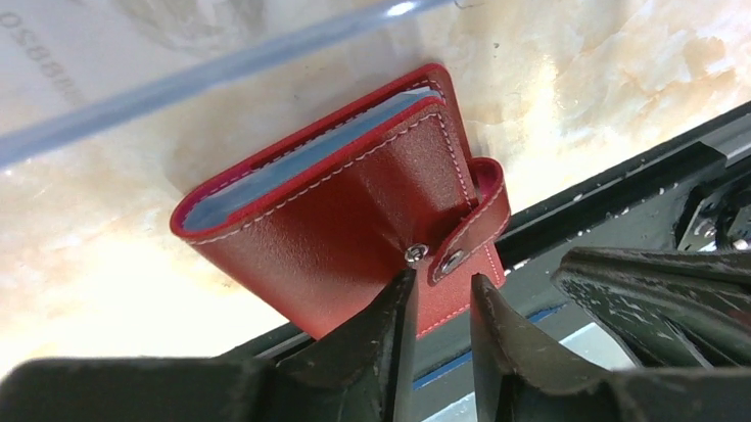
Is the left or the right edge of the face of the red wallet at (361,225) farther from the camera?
right
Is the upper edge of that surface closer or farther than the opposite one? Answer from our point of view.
closer
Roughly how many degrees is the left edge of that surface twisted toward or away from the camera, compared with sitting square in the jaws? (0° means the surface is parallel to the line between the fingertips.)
28° toward
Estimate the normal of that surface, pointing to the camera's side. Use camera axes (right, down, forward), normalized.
(0.37, 0.62, -0.69)
